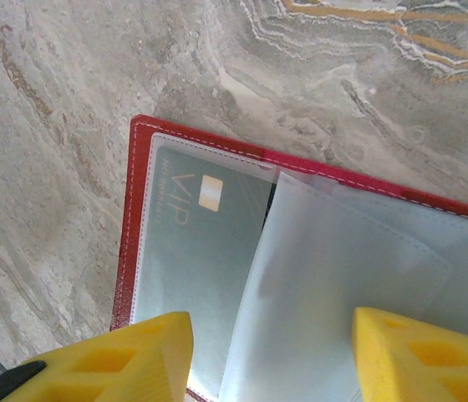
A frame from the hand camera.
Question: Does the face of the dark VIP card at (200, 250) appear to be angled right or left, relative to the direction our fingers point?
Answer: Left

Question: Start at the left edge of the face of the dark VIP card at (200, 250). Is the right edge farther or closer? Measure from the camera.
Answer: Closer

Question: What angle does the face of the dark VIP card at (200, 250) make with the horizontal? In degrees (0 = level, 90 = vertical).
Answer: 2 deg

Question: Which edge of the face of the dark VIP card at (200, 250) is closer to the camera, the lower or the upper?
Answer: Upper

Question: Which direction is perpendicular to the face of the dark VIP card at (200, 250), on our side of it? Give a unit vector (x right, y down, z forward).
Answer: x=-0.57, y=0.16, z=-0.80

